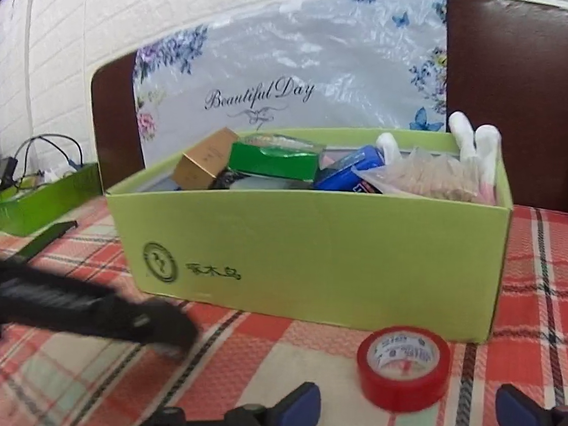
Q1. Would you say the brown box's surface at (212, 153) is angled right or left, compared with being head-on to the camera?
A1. Right

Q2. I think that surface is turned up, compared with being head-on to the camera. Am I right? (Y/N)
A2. Y

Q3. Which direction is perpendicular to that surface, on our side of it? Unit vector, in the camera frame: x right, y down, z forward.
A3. (0.56, -0.67, -0.50)

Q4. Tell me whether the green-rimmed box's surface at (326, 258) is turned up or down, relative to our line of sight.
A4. Down

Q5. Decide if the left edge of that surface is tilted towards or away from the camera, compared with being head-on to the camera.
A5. Away

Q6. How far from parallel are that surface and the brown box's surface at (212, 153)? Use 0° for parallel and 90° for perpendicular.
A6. 83 degrees

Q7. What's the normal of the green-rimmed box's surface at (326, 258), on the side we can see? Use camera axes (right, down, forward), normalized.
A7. (-0.45, 0.41, -0.79)

